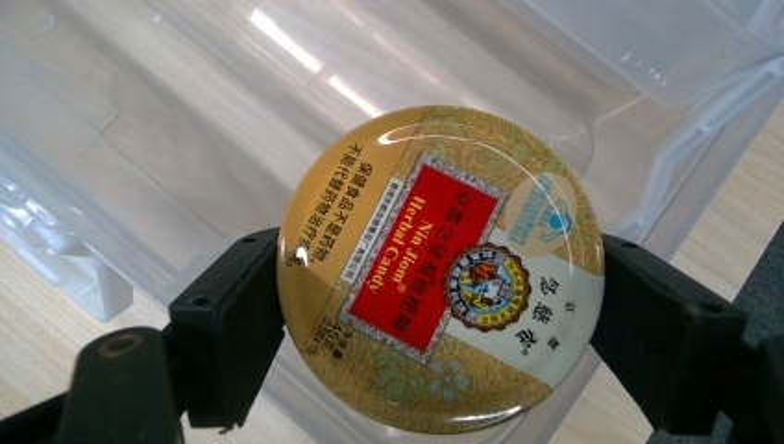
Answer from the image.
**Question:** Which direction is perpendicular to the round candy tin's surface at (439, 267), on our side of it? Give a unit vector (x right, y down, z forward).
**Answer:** (-0.04, -0.11, -0.99)

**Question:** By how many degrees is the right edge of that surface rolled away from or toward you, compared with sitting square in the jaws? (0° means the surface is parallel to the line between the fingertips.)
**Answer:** Toward me by 3 degrees

